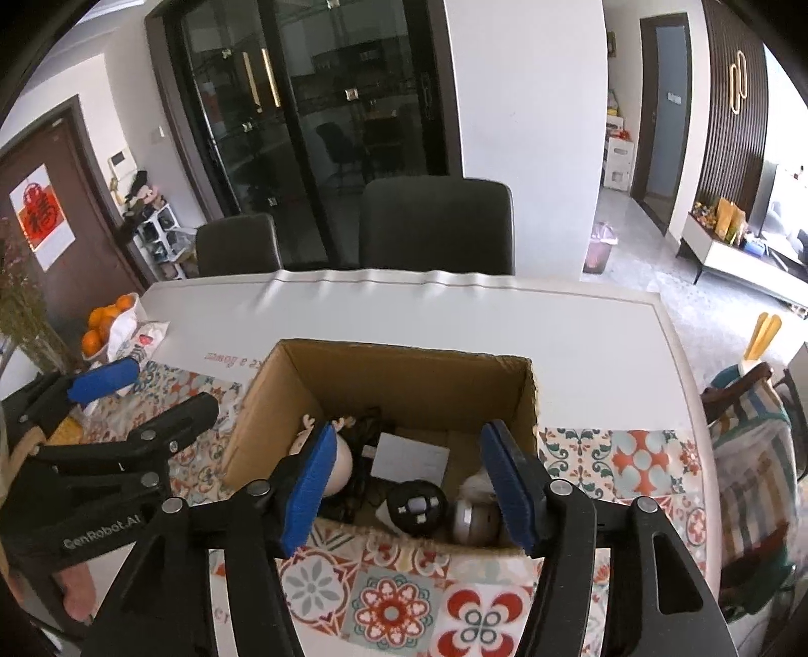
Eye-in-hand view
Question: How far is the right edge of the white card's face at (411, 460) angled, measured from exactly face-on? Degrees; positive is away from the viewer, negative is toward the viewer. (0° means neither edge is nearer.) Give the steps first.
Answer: Normal (right, down, forward): x=0.10, y=-0.41, z=-0.91
Result: 7

